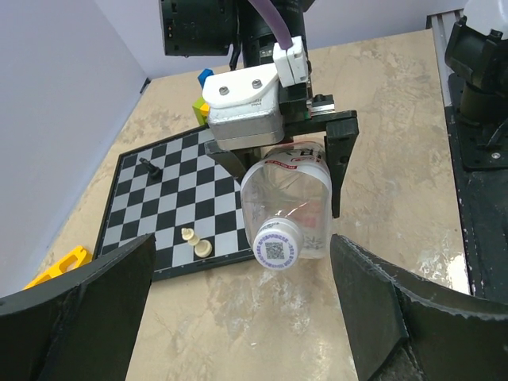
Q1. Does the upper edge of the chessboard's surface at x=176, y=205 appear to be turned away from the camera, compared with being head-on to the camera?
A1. yes

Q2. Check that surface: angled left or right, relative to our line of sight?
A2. left

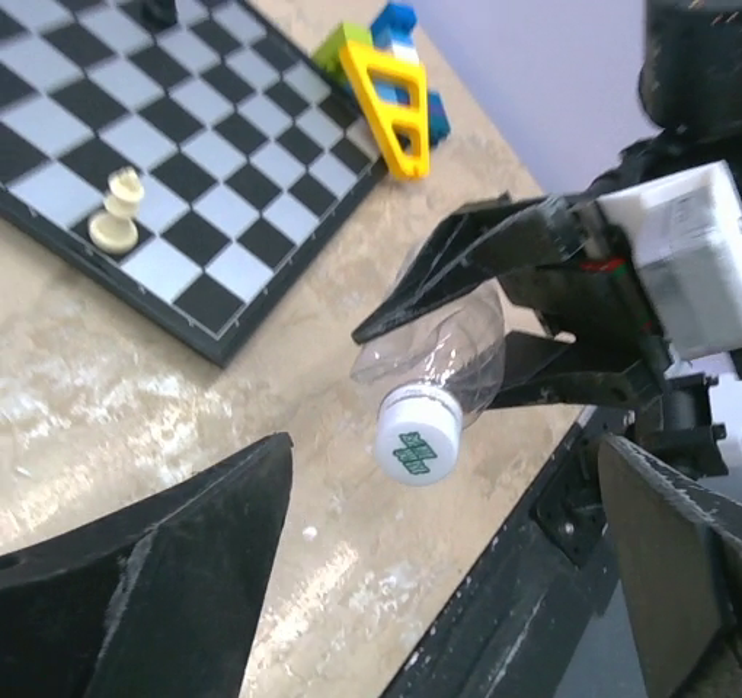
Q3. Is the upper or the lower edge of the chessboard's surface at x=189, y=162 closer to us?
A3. lower

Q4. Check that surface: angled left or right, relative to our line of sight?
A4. right

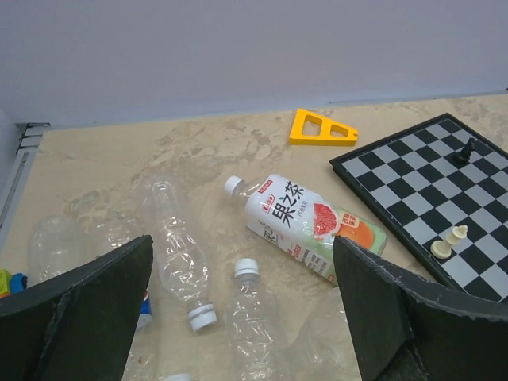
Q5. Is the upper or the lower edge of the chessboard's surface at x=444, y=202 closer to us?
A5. lower

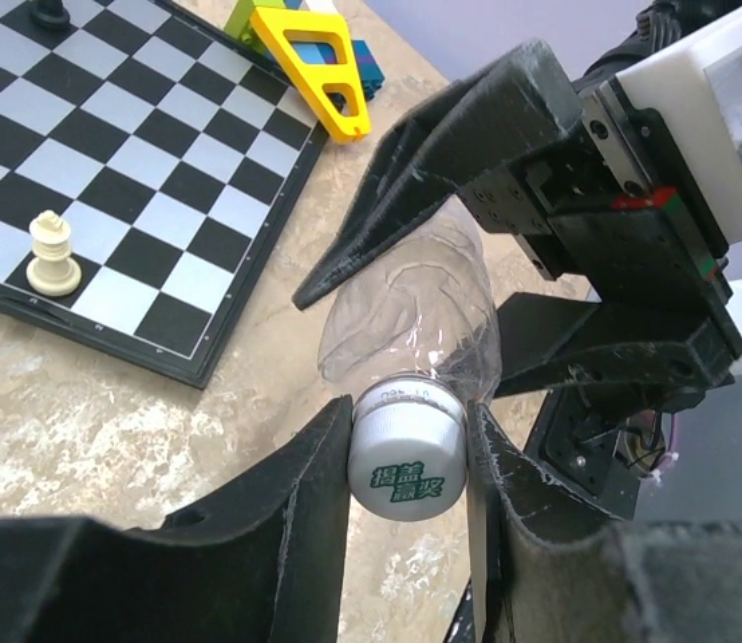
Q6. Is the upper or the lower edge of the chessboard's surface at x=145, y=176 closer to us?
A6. lower

